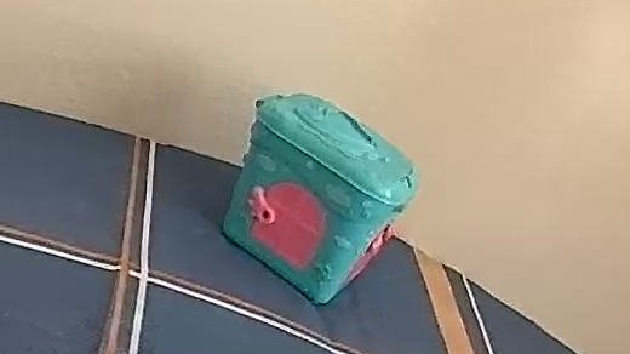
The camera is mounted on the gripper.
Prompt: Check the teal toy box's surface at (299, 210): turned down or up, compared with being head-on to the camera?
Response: down

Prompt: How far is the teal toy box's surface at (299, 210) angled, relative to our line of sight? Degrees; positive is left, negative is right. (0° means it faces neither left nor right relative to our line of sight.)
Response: 24

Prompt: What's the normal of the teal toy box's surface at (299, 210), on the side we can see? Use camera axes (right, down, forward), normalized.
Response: (-0.36, 0.26, -0.89)

